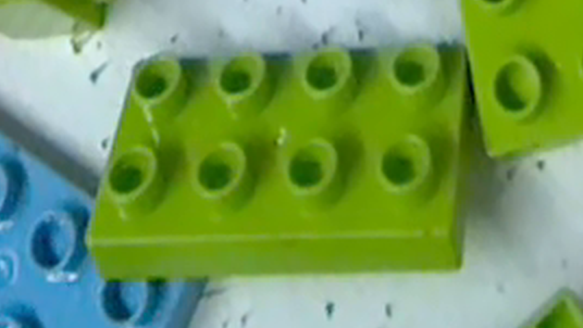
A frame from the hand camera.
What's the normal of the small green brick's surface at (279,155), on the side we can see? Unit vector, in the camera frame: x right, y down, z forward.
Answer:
(-0.25, -0.55, -0.79)
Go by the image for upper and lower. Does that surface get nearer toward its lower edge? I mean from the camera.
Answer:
yes
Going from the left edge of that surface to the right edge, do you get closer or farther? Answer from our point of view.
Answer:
closer
